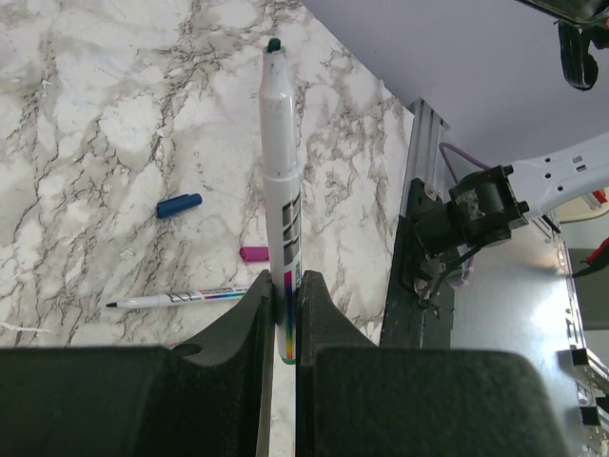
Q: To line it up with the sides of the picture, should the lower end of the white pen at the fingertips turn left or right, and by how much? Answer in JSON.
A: {"turn": "left", "degrees": 3}
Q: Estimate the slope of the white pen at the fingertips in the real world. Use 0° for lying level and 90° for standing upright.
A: 47°.
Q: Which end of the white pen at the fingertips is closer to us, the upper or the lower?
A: The upper end.
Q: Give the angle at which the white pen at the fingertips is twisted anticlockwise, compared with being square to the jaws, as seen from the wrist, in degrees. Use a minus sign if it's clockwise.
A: 0
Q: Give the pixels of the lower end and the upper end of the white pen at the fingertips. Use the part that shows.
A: (x=289, y=364) and (x=275, y=38)
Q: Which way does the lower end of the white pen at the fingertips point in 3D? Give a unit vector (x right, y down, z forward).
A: (0.00, 0.79, 0.62)
